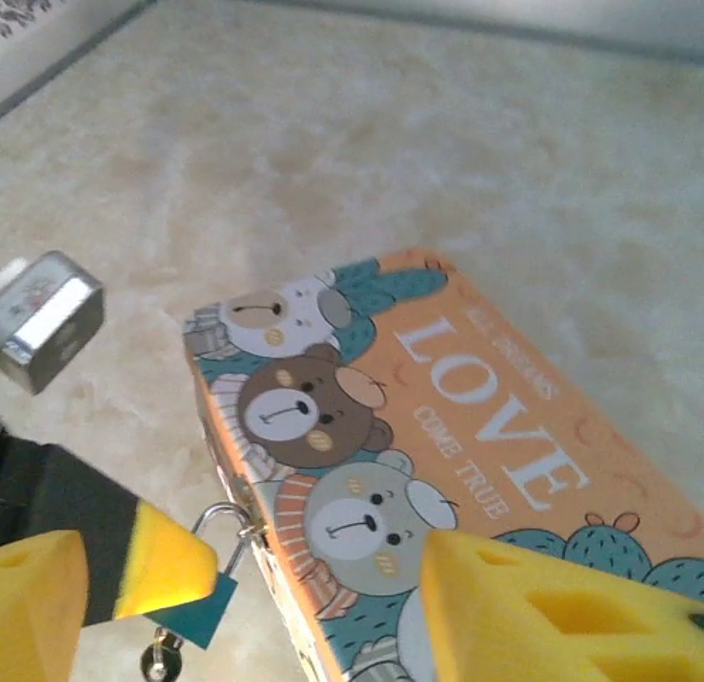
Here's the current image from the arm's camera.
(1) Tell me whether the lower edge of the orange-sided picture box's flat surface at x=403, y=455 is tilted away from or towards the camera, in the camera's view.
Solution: towards the camera
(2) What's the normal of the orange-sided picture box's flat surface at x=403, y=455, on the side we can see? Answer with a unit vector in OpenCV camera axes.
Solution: [-0.05, -0.59, -0.81]
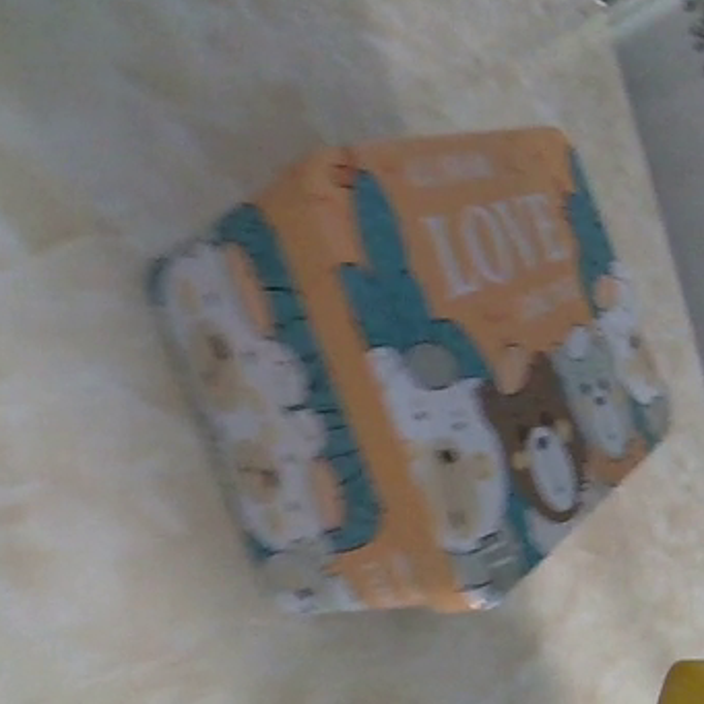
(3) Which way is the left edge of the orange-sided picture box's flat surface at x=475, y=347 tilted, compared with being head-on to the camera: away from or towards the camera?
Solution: towards the camera
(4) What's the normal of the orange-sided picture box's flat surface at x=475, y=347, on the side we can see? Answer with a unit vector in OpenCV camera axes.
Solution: [0.73, -0.28, -0.62]
